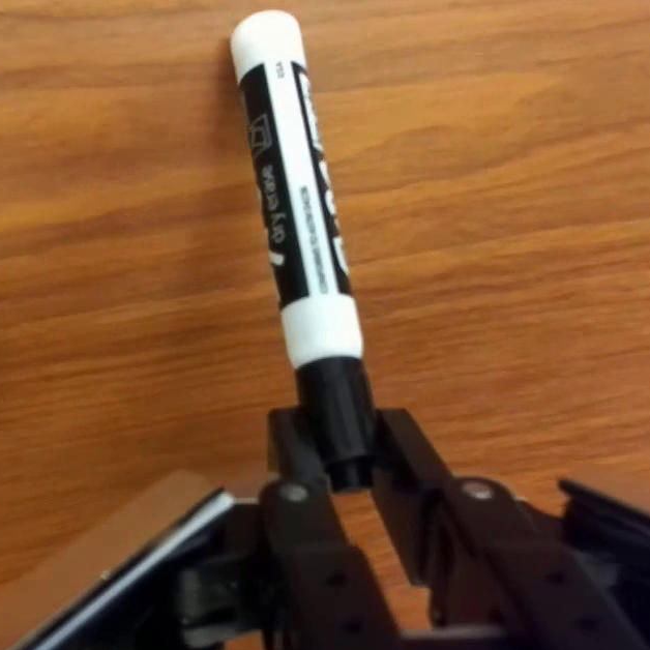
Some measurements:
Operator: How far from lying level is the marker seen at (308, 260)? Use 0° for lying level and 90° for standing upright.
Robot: 33 deg
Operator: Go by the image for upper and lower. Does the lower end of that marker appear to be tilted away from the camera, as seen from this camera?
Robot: No
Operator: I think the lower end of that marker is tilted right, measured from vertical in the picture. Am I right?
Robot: Yes
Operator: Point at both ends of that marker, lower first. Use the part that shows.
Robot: (352, 489) and (259, 12)
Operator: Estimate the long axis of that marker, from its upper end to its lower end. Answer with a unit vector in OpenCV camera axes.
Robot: (0.19, 0.95, -0.25)
